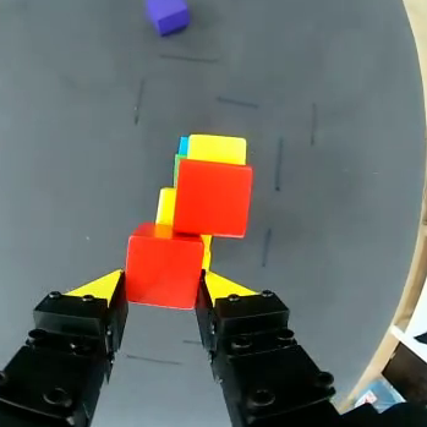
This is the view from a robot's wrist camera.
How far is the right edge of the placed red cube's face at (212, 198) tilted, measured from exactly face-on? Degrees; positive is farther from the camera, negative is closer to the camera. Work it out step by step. Normal (right, down, forward): (0.10, 0.15, -0.98)
Result: 6
